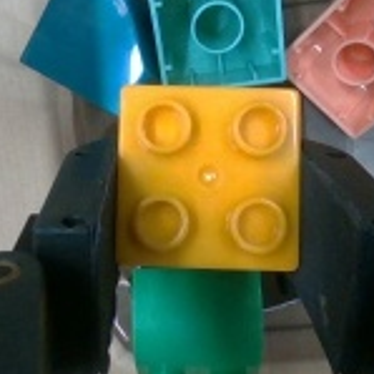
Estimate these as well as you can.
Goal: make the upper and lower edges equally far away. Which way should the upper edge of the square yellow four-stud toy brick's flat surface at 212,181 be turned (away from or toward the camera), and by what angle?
turn it 1° away from the camera

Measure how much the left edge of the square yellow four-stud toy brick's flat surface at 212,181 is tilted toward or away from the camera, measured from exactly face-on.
3° toward the camera

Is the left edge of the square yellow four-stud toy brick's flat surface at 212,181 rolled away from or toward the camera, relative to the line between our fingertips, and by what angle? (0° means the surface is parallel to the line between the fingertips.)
4° away from the camera

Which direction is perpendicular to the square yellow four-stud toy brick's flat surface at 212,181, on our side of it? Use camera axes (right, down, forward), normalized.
(0.01, 0.02, -1.00)

